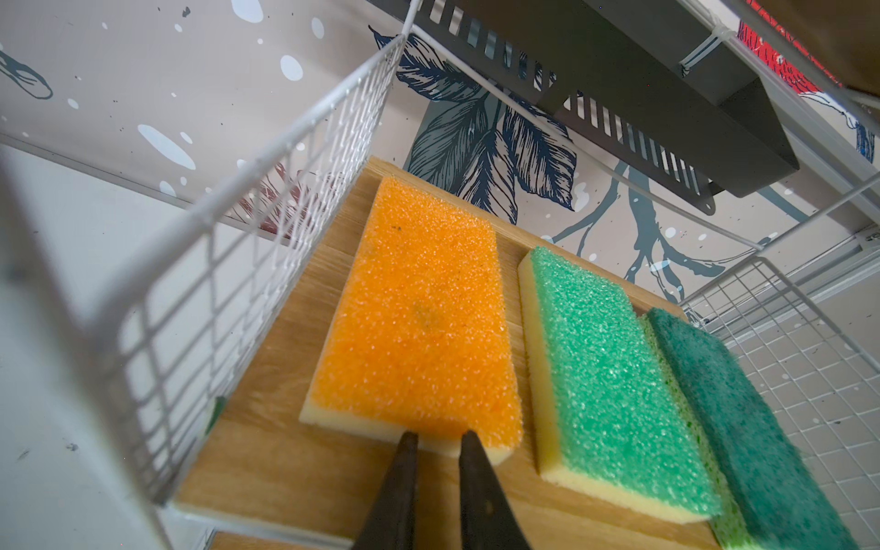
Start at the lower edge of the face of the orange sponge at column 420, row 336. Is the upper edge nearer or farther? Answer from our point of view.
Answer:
farther
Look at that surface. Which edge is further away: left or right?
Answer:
the right edge
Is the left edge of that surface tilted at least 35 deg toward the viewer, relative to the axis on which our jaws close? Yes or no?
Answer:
no
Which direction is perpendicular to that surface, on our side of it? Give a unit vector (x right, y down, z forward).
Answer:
x=0.37, y=-0.62, z=-0.69
